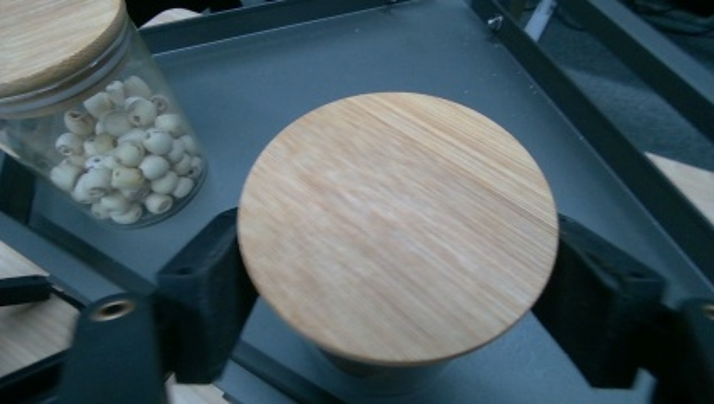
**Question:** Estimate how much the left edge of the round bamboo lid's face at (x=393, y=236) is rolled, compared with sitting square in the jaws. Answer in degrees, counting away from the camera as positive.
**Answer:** 1

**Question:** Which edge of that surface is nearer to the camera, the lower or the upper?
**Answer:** lower

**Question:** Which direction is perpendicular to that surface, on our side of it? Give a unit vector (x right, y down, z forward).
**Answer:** (0.00, -0.54, -0.84)

